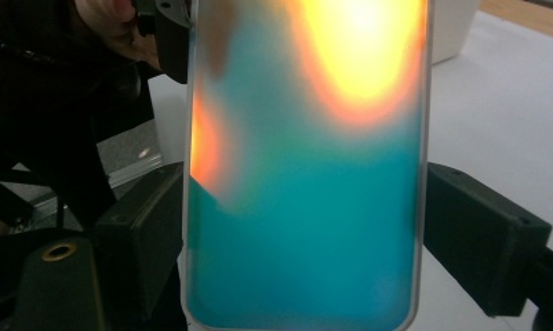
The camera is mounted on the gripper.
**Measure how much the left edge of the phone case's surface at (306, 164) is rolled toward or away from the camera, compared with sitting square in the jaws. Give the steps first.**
Normal (right, down, forward): (-0.02, -0.04, -1.00)
Line between the fingertips: (1.00, 0.01, 0.01)
Result: 2° away

